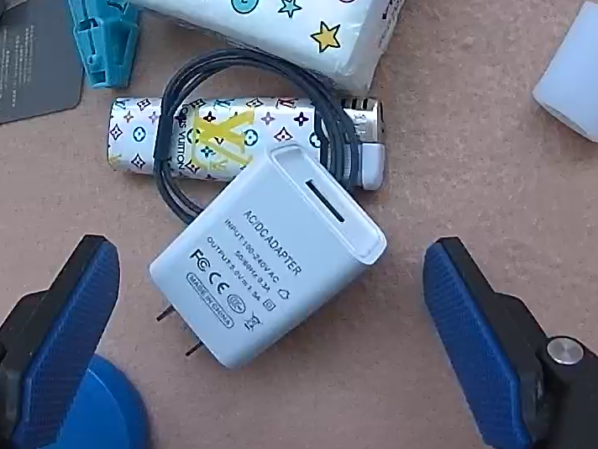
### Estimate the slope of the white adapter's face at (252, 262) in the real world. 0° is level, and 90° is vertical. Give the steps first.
Normal (right, down, forward): [-0.36, 0.20, -0.91]
Up: [-0.30, 0.01, -0.95]
Result: 12 degrees

